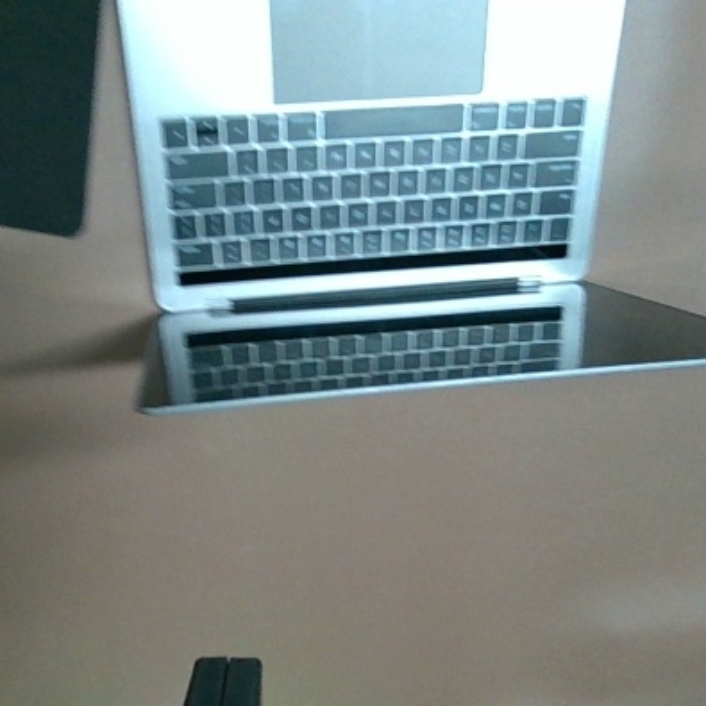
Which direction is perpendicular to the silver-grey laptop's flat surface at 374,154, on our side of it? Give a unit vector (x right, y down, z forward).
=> x=0.23, y=0.31, z=-0.92
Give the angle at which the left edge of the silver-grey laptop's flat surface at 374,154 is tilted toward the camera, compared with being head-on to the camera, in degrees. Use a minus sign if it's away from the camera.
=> 15
